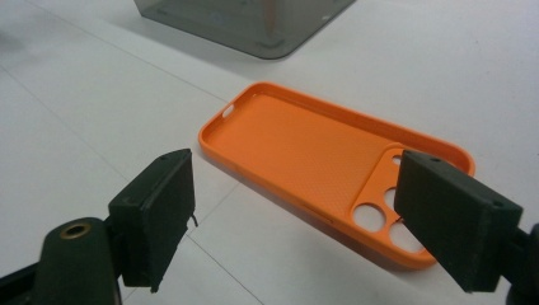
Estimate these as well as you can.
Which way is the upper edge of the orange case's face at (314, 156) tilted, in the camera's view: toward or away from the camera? away
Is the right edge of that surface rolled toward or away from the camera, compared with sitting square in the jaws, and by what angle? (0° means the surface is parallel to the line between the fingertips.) 7 deg toward
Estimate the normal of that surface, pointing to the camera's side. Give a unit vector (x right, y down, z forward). x=-0.12, y=-0.63, z=-0.77
